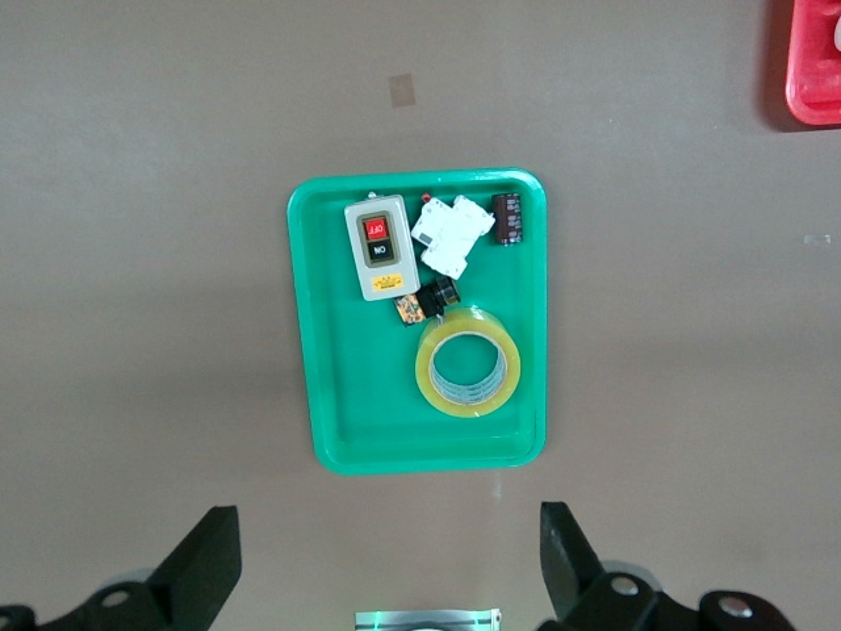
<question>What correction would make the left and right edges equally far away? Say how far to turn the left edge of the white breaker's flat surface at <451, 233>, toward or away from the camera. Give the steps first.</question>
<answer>Normal (right, down, forward): (0.03, 0.22, -0.97)
Result: turn it 5 degrees away from the camera</answer>
